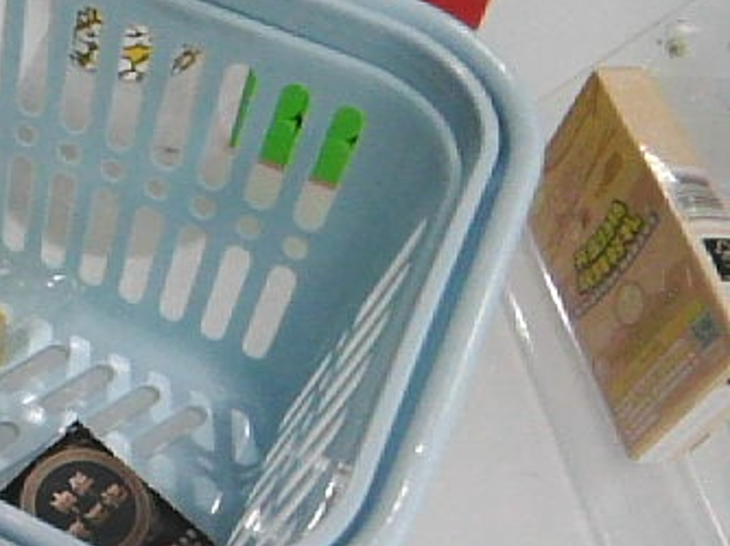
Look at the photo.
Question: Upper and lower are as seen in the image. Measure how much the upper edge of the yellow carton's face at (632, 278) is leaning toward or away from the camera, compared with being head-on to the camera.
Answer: 2 degrees away from the camera.

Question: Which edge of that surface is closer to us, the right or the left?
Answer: The right edge.

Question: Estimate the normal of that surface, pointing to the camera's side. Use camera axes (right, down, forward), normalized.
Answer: (-0.92, -0.01, -0.38)

